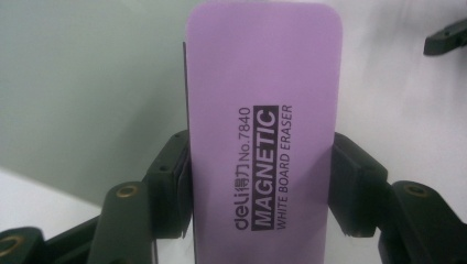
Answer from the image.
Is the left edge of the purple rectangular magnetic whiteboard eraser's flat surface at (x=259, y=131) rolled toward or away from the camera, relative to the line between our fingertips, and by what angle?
4 degrees toward the camera

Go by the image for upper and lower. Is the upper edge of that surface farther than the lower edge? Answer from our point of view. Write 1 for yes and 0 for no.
0

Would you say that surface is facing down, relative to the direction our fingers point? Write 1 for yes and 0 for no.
0

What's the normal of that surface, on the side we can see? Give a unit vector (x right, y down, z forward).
[0.06, 0.18, -0.98]

